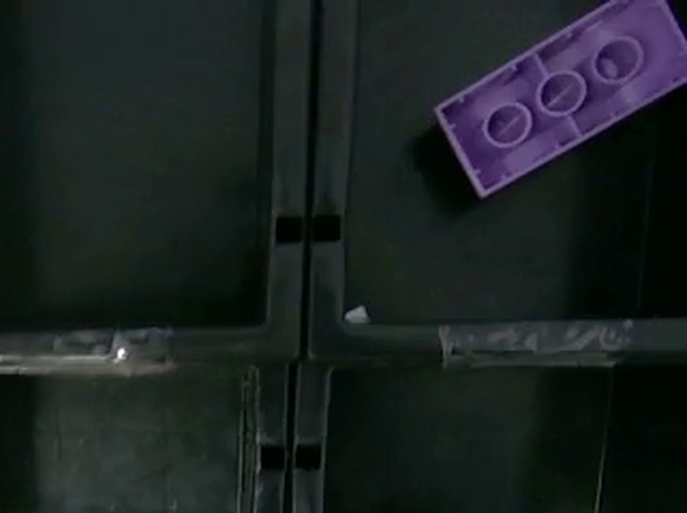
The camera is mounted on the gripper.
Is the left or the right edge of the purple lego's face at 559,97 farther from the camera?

Right.

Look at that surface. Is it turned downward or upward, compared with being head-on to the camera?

Up.

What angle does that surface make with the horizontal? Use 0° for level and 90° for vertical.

9°.

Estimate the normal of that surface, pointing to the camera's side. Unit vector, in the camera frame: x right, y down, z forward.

x=0.10, y=-0.22, z=-0.97

